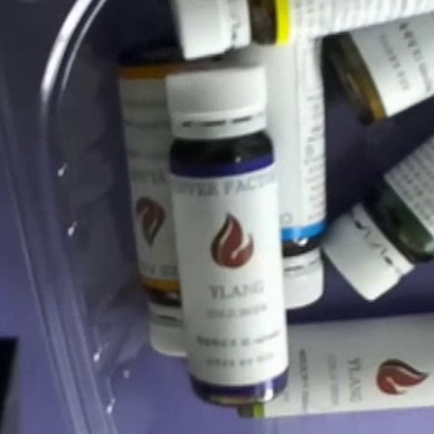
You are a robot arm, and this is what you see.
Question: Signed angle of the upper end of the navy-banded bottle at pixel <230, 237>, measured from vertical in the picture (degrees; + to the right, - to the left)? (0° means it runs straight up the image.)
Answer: -4

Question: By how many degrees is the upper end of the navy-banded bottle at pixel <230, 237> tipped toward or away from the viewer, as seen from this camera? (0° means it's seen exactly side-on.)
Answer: Toward the viewer by 17 deg

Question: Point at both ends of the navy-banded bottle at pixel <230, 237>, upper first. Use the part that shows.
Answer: <220, 65> and <241, 407>

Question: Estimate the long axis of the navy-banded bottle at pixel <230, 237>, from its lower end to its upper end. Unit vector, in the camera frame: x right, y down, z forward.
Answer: (-0.07, -0.96, -0.26)

